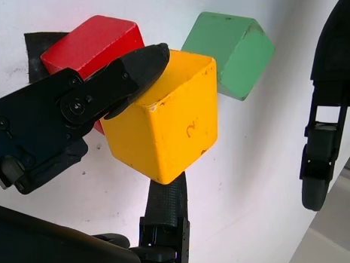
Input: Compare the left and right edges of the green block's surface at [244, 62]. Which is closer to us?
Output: left
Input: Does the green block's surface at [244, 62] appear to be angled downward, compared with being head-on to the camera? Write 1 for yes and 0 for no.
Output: 1
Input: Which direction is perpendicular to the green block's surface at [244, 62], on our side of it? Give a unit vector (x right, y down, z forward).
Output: [0.63, 0.43, -0.65]
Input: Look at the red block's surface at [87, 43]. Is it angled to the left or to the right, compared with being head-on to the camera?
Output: left
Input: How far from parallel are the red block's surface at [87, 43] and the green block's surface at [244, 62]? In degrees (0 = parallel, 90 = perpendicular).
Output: 89 degrees
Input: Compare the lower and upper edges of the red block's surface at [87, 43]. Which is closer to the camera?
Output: lower
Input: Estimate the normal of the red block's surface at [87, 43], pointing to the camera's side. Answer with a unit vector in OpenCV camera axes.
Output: [-0.26, -0.69, -0.68]
